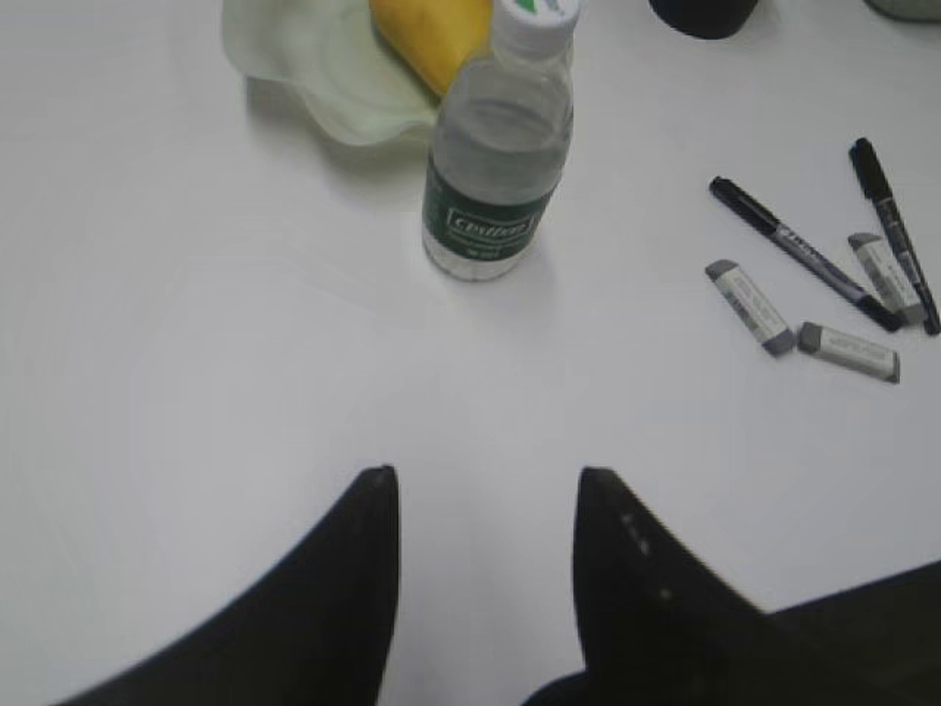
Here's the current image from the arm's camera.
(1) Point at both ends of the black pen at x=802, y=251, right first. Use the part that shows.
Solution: x=897, y=328 and x=713, y=179
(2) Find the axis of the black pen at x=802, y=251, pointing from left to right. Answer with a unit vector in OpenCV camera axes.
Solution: (0.72, 0.68, -0.16)
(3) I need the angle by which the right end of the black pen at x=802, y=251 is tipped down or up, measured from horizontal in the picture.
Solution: 39° down
